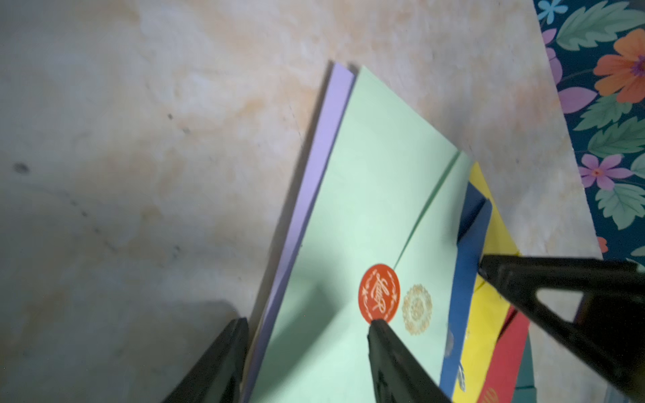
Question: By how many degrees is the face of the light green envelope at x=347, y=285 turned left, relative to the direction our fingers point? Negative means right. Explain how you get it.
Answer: Normal (right, down, forward): [0.42, -0.08, -0.90]
Fingers: [-0.04, -0.45, 0.89]
Result: -26

